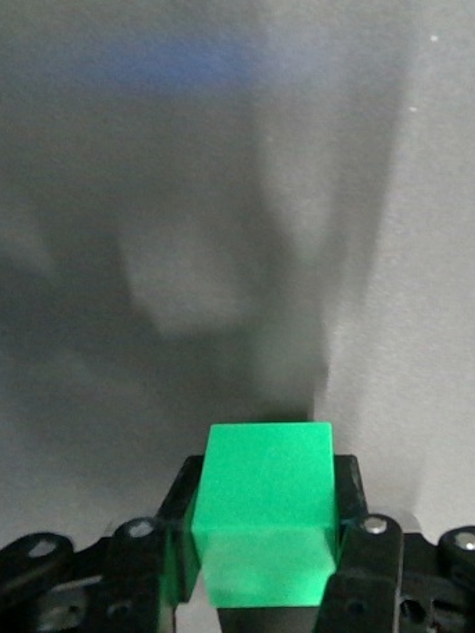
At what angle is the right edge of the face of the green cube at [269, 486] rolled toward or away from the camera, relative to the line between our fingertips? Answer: 2 degrees away from the camera
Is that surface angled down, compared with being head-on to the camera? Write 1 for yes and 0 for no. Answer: 0
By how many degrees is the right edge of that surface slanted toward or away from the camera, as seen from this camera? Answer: 2 degrees toward the camera
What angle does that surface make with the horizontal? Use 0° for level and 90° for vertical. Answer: 89 degrees
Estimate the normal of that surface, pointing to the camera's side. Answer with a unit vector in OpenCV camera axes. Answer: (-0.04, -0.86, -0.51)
